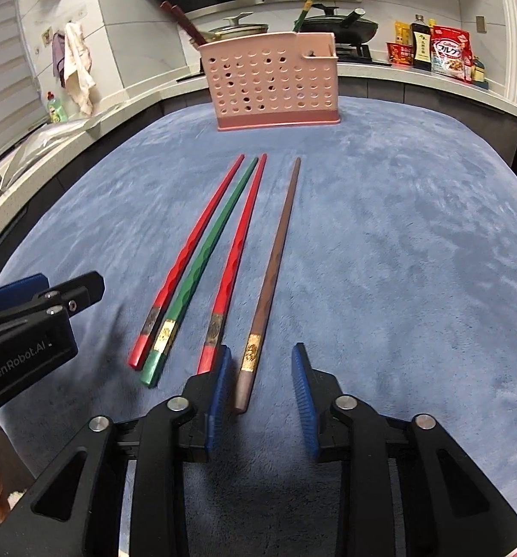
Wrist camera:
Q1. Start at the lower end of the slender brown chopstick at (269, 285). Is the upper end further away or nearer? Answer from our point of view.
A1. further away

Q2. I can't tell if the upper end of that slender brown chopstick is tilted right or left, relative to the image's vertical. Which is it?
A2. right

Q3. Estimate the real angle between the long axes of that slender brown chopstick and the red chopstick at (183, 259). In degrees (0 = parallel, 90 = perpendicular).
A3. 0 degrees

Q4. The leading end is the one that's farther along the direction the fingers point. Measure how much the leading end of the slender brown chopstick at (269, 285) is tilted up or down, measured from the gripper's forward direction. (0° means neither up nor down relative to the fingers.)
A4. up by 39 degrees

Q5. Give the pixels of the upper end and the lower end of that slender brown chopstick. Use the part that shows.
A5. (299, 157) and (237, 412)

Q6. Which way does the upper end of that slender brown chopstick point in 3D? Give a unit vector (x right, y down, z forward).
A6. x=0.21, y=-0.76, z=0.61

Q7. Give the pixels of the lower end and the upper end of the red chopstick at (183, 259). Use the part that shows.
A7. (133, 369) and (243, 154)

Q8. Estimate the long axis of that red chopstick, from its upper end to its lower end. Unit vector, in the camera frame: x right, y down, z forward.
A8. x=-0.21, y=0.77, z=-0.60

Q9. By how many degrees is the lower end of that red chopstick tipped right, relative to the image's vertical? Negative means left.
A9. -27

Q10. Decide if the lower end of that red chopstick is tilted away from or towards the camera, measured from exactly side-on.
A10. towards

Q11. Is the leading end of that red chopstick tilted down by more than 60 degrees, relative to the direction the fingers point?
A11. no

